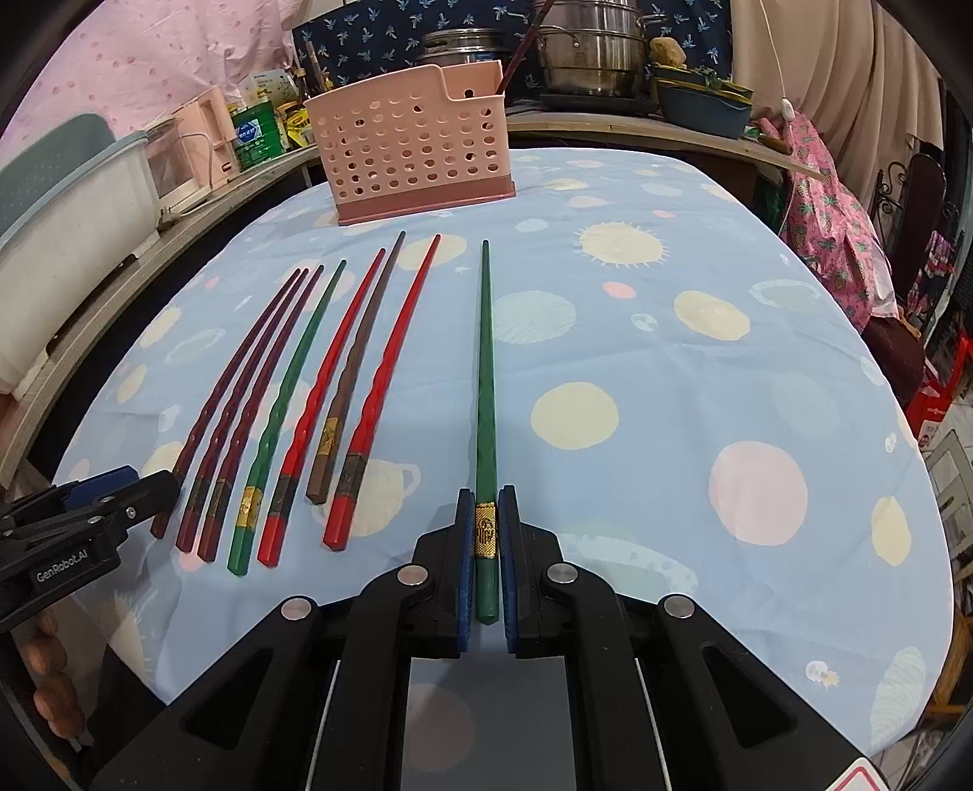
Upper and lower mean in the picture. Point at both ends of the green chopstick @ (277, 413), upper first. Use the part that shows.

(345, 260) and (235, 574)

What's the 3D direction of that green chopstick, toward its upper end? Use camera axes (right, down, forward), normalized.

[-0.05, -0.74, 0.67]

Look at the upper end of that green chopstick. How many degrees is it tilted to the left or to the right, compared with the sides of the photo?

19° right

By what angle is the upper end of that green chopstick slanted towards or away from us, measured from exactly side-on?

42° away

